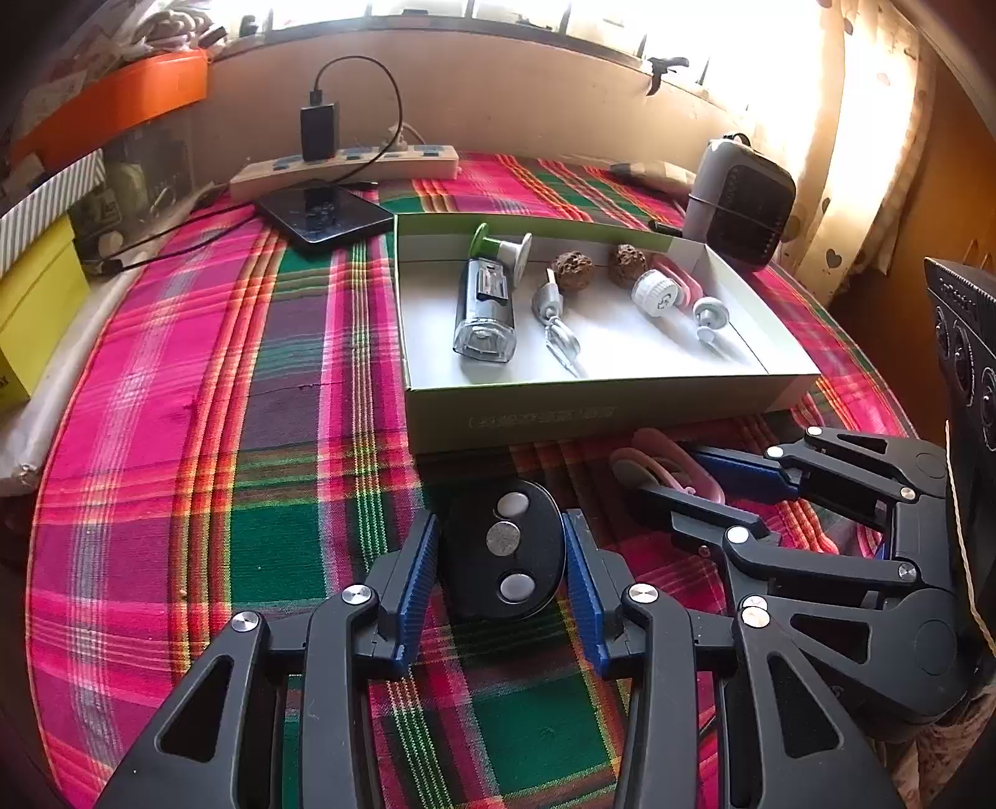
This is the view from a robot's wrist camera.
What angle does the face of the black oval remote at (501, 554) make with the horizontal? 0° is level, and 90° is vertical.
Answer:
21°
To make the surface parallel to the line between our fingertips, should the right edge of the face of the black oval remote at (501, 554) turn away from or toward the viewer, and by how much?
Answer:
turn it away from the viewer by 13°
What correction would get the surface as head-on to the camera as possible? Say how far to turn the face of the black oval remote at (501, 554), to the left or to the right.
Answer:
turn it to the right by 11°
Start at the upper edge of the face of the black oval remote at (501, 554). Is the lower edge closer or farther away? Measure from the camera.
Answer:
closer
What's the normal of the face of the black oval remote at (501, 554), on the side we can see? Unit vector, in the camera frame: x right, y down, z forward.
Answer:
(-0.20, -0.55, -0.81)
